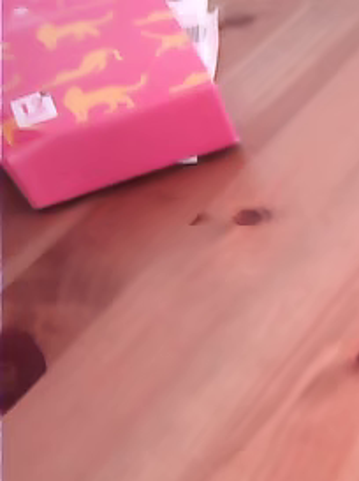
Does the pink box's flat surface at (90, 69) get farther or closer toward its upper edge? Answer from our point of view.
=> farther
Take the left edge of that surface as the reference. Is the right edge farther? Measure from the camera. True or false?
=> false
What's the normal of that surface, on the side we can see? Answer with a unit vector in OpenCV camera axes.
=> x=-0.32, y=-0.72, z=-0.61
